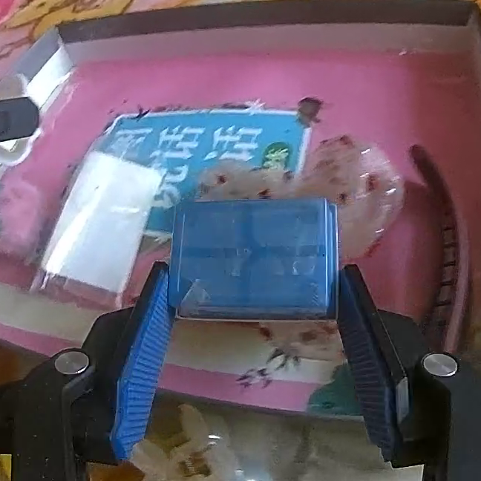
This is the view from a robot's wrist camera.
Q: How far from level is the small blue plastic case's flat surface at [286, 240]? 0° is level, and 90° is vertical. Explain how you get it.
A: Normal (right, down, forward): [-0.13, -0.26, -0.96]
Up: [-0.21, -0.54, -0.82]
Result: 19°
